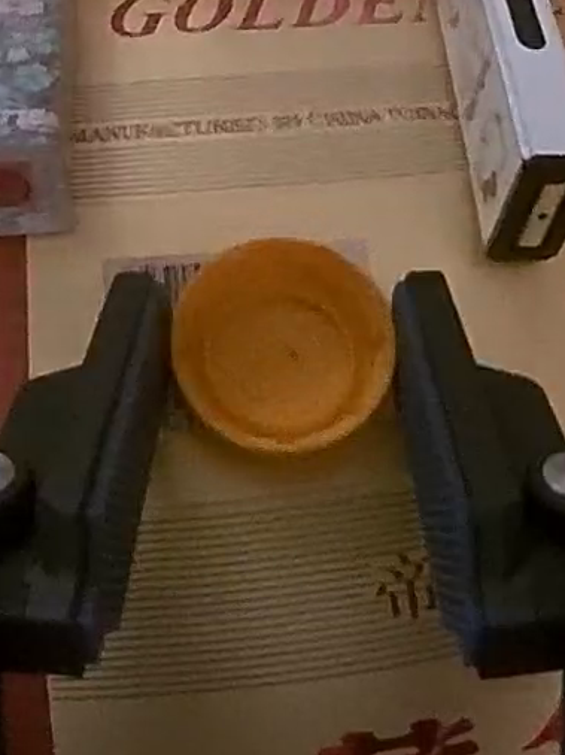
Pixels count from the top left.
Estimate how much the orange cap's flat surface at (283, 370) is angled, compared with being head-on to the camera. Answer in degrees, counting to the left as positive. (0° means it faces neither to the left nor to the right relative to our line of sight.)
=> -7
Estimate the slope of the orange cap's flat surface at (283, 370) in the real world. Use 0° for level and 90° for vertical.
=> 17°
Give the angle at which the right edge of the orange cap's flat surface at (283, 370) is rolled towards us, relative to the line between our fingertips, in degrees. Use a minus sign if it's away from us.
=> -6
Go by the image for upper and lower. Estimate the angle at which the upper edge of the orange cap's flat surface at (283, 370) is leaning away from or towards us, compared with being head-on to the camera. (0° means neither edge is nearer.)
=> away by 4°
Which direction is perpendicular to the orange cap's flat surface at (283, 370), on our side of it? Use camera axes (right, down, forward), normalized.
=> (0.12, -0.06, -0.99)
